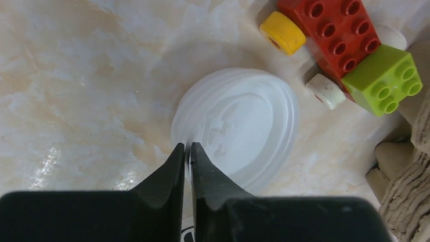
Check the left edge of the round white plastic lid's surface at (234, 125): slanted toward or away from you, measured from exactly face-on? toward
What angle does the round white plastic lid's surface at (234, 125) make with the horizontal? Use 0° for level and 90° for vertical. 7 degrees
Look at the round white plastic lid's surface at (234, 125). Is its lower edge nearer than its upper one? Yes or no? no
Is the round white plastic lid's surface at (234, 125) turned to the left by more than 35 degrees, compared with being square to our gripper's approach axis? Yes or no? no
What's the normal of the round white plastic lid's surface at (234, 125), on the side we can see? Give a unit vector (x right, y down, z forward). [0.39, 0.46, -0.80]
